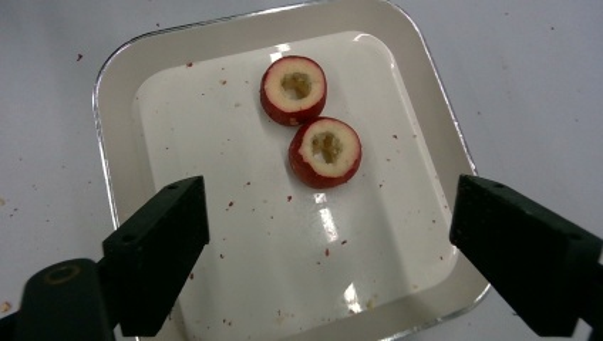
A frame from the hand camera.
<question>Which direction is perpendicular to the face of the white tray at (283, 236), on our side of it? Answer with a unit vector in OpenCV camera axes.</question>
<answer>(0.09, -0.19, -0.98)</answer>
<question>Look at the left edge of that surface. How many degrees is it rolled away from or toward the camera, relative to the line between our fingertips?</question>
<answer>5 degrees toward</answer>
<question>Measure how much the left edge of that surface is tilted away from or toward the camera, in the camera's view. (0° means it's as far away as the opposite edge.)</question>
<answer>2 degrees toward</answer>
